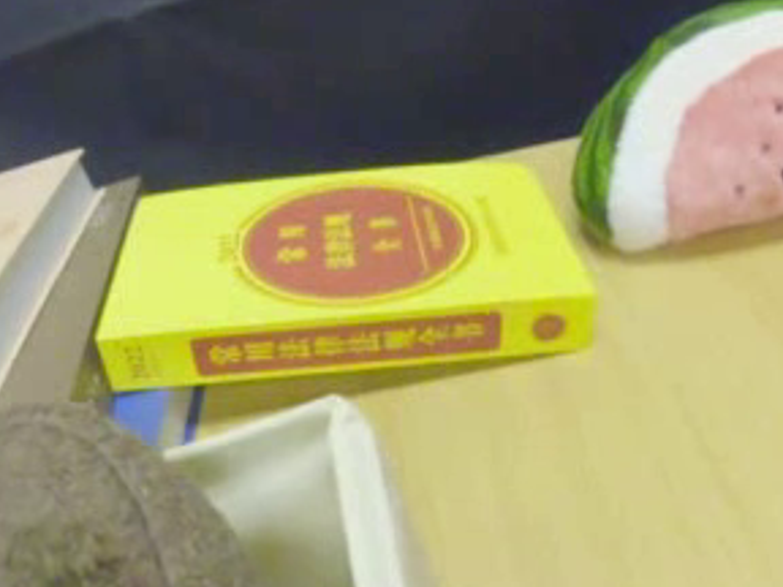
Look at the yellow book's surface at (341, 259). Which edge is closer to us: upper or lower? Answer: The lower edge
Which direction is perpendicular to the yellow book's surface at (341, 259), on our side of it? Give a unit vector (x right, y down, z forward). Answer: [-0.02, -0.78, -0.62]
